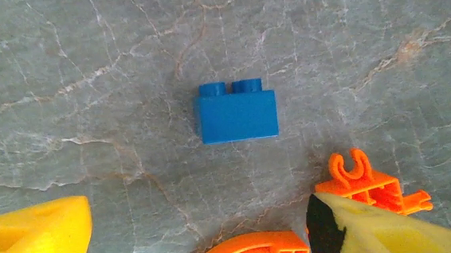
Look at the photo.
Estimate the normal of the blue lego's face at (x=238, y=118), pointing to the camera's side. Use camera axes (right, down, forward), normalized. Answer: (0.19, 0.07, -0.98)
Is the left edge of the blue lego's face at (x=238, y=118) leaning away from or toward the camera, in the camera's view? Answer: toward the camera
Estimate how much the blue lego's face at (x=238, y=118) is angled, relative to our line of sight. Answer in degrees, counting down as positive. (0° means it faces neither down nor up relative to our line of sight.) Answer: 3
